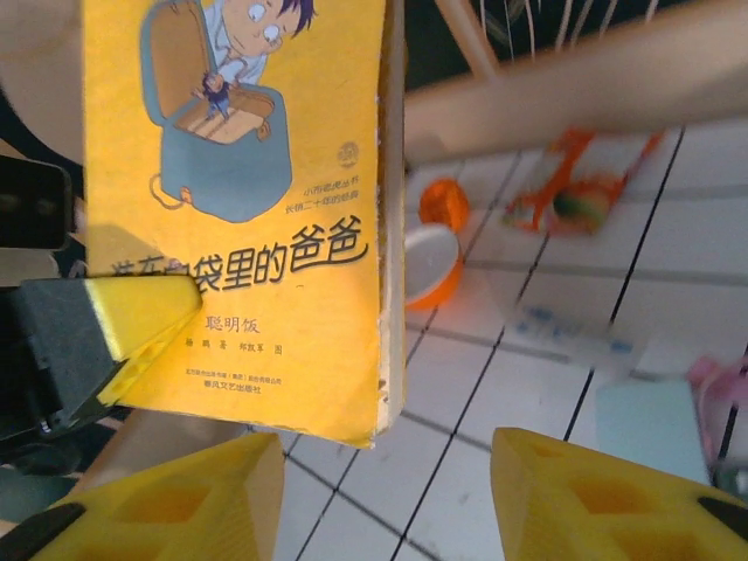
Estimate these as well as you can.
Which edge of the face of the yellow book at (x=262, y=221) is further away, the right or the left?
the left edge
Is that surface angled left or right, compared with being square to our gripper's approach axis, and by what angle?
23° left
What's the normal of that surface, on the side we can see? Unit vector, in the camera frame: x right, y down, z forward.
(-0.36, 0.00, -0.93)
